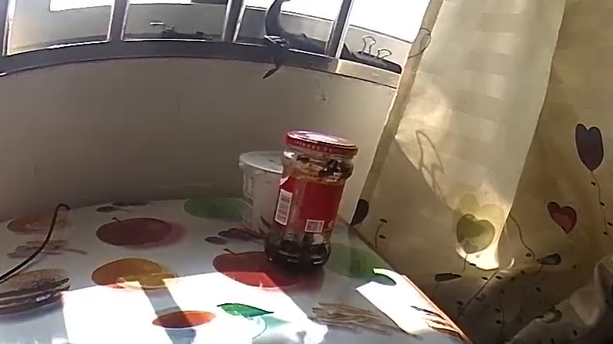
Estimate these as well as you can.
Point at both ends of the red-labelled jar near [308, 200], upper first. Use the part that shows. [324, 133] and [293, 267]
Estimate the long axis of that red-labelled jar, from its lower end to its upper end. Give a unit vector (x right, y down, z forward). [0.20, -0.96, -0.21]
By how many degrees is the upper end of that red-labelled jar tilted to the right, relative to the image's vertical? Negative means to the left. 13
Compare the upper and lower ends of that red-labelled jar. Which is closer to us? The upper end
